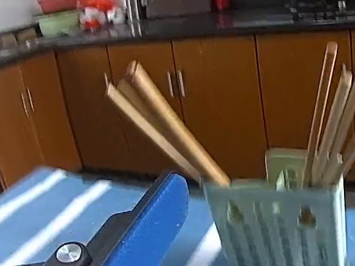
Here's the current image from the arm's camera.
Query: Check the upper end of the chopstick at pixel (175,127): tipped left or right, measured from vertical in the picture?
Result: left
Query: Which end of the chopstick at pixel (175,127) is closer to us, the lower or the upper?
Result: the upper end
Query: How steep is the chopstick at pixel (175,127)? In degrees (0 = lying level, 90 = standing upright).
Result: 65 deg
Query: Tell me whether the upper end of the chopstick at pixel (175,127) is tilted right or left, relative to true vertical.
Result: left
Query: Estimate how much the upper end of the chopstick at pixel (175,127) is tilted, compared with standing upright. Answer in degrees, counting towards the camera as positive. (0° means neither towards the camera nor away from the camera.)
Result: 6
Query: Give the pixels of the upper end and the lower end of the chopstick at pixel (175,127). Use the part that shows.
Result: (129,63) and (225,188)
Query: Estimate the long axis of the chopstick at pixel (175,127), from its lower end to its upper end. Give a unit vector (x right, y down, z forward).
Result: [-0.57, -0.71, -0.42]
